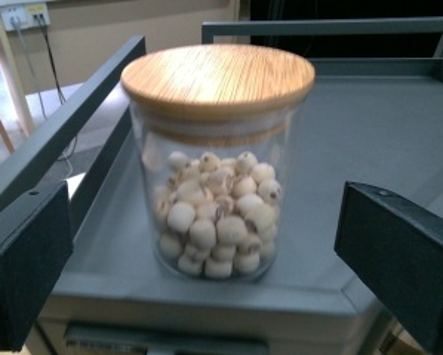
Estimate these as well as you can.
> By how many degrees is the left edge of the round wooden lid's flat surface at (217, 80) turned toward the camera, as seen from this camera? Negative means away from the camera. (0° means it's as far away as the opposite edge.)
0
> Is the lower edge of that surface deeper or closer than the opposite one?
closer
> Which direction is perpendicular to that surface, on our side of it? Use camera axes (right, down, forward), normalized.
[0.03, -0.81, -0.59]
